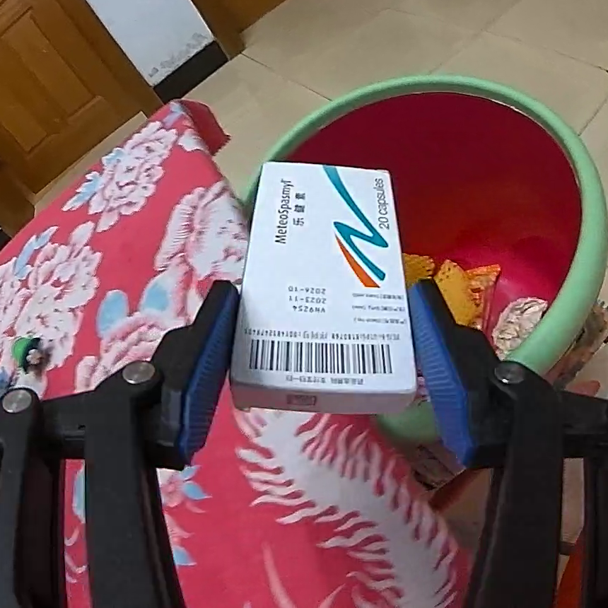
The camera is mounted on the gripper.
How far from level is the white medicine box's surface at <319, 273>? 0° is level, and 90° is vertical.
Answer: 28 deg
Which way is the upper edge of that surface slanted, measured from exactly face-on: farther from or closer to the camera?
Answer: Farther from the camera
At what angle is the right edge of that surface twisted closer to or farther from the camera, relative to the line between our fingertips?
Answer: Farther from the camera by 3 deg
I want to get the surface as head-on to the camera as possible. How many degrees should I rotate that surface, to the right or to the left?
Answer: Turn it to the left by 4 deg
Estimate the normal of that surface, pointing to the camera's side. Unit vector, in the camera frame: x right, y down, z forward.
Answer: (0.03, -0.59, -0.80)
